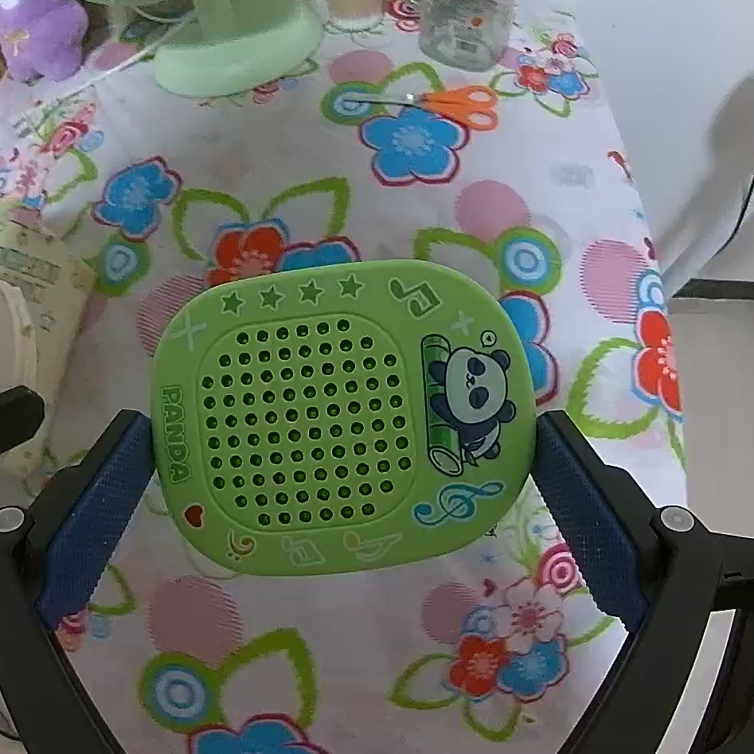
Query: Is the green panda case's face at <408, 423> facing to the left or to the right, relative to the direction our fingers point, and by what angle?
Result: left by 3°
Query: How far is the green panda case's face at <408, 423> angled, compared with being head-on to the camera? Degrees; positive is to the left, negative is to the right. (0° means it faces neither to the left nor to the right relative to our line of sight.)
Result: -6
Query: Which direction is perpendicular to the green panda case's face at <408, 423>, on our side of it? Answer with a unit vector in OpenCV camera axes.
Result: [0.03, -0.06, -1.00]
